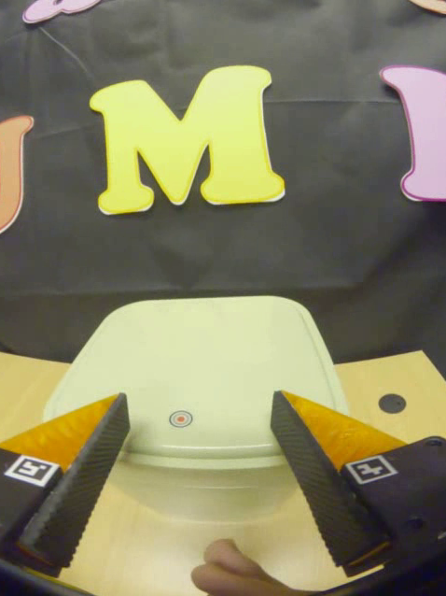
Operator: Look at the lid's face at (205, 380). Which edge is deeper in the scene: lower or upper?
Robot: Upper
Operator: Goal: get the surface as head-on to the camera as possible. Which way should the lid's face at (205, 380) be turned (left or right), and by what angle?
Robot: Turn it 6° right
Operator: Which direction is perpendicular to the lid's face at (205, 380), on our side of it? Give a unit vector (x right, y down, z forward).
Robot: x=-0.06, y=-0.87, z=-0.49
